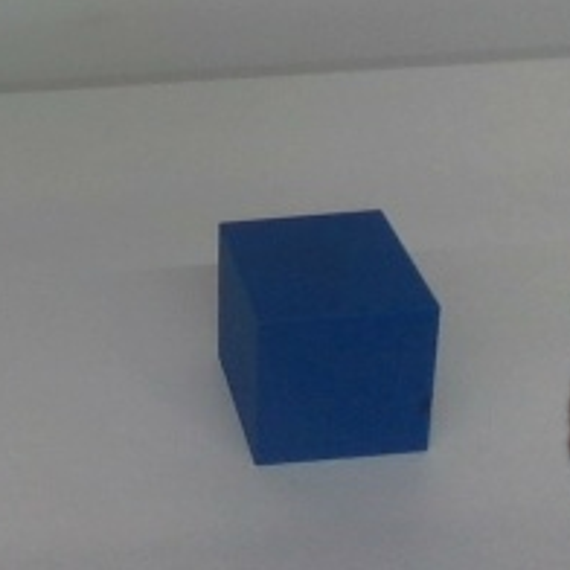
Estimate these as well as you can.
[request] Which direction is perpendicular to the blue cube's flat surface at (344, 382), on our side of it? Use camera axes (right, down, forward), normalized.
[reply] [0.19, 0.57, -0.80]
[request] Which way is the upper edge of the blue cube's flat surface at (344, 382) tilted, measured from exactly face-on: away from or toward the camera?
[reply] Toward.
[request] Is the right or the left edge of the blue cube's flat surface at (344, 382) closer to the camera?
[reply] Left.
